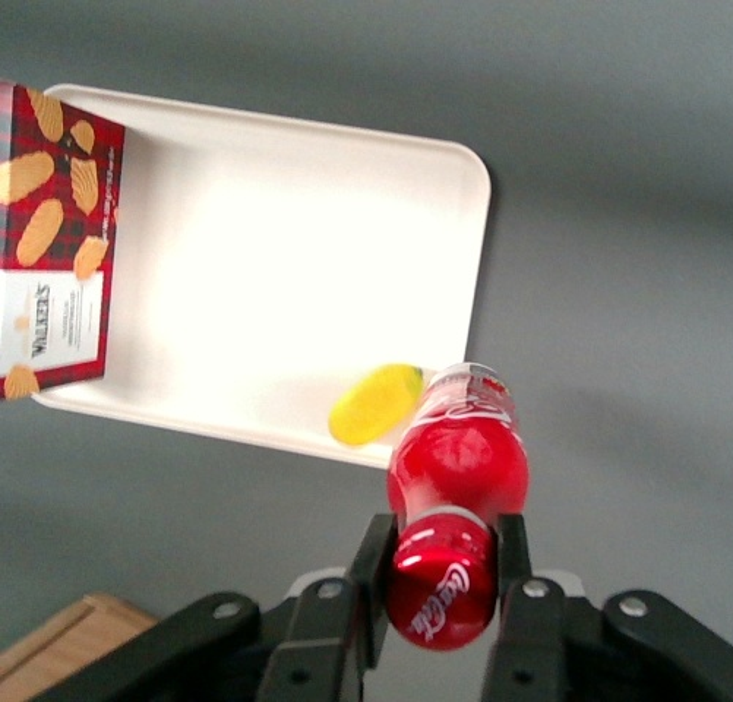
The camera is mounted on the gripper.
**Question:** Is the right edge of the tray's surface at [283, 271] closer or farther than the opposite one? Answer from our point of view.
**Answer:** closer

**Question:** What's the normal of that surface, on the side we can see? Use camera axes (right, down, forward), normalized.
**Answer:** (-0.23, 0.12, -0.97)

